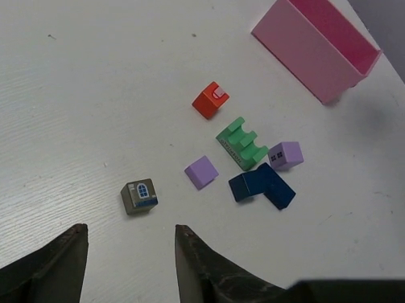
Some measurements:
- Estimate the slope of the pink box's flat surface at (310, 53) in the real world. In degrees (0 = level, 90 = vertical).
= 89 degrees
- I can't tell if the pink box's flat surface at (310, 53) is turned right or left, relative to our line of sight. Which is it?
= left
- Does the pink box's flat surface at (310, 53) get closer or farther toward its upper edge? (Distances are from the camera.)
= closer
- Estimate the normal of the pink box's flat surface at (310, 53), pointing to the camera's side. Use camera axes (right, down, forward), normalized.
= (-0.53, 0.62, -0.58)
